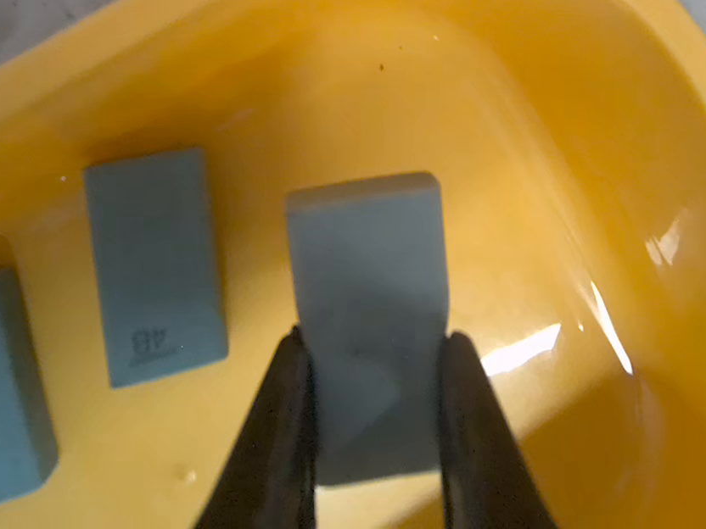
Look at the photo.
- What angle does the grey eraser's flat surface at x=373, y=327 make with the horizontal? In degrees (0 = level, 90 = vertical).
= 3 degrees
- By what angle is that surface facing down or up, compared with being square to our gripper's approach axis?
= 25 degrees up
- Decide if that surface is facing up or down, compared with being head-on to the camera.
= down
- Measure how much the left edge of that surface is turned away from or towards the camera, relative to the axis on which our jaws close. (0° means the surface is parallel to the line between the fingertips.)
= 8 degrees towards the camera
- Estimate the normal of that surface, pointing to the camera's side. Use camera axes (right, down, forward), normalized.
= [0.09, 0.37, -0.93]
